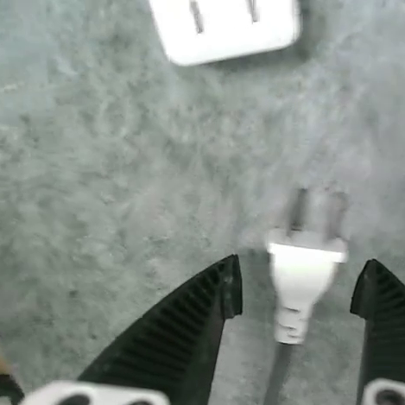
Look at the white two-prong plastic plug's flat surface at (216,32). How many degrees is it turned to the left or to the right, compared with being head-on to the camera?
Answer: 4° to the left
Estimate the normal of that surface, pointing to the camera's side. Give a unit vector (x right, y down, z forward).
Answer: (-0.10, 0.45, -0.89)
